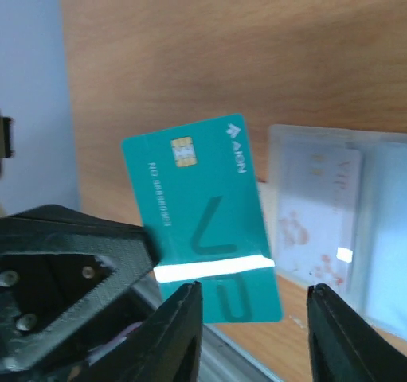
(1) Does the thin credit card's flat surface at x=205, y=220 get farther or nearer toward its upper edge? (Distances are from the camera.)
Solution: Nearer.
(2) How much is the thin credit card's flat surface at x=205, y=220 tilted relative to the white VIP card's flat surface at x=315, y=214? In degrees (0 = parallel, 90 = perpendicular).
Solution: 36°.
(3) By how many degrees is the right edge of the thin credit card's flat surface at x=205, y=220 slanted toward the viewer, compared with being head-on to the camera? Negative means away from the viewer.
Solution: 21
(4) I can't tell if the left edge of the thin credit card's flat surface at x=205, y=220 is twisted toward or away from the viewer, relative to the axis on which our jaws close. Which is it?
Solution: Away.
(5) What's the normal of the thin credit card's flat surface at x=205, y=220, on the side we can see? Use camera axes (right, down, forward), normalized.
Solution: x=-0.35, y=0.22, z=-0.91
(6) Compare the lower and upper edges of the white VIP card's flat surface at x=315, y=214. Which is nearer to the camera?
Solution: The upper edge.
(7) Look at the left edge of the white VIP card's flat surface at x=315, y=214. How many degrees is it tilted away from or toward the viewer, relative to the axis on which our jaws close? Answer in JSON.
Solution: {"direction": "away", "degrees": 48}
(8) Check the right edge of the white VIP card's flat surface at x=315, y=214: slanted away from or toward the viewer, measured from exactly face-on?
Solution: Toward.
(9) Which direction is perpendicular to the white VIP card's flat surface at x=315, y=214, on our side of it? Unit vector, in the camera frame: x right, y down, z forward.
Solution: x=-0.84, y=0.13, z=-0.53
